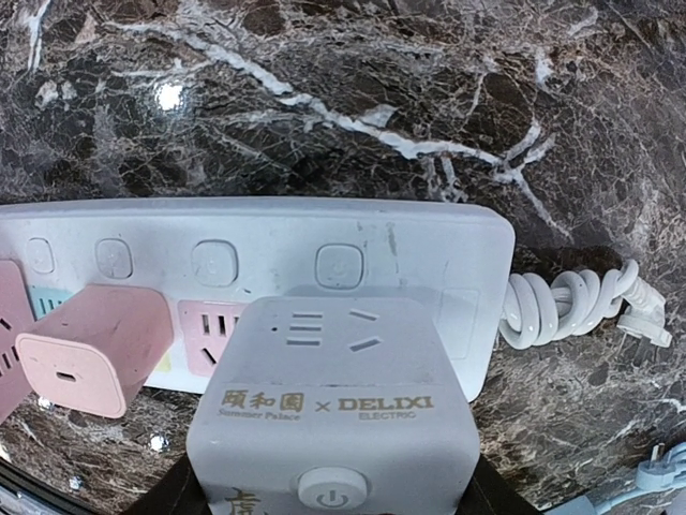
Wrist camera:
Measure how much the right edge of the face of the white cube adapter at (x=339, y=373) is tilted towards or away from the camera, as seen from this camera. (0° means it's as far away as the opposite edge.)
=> 2° away from the camera
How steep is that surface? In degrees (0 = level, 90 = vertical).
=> 89°
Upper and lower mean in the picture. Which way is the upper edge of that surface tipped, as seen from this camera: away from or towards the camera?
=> Away from the camera
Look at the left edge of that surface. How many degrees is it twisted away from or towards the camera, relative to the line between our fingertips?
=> 1° towards the camera
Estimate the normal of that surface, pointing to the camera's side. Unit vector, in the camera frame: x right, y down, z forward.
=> x=0.03, y=-0.94, z=-0.33
